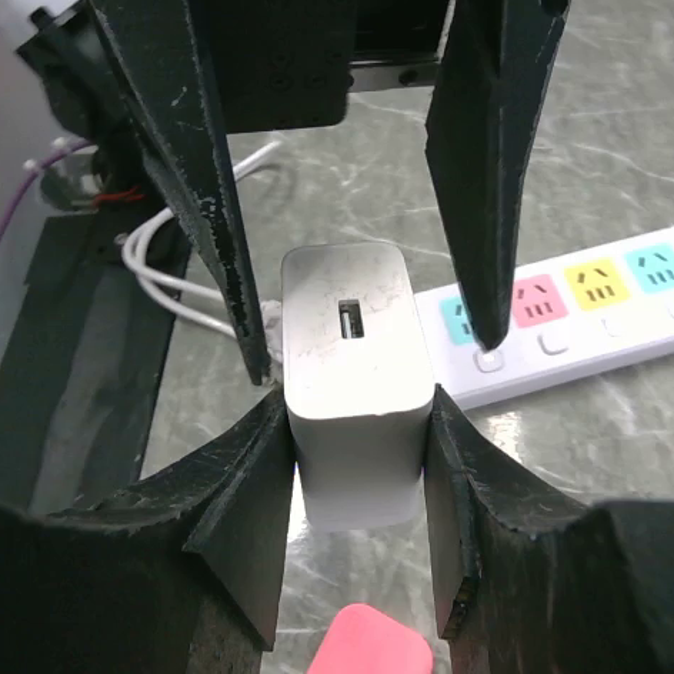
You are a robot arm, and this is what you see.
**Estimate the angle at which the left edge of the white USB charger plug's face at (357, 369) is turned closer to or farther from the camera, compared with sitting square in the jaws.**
1° closer to the camera

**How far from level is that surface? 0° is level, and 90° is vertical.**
15°

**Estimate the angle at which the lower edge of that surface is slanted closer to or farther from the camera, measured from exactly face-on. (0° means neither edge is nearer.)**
38° closer to the camera

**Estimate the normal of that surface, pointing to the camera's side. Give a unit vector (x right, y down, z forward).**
x=-0.04, y=-0.65, z=-0.76

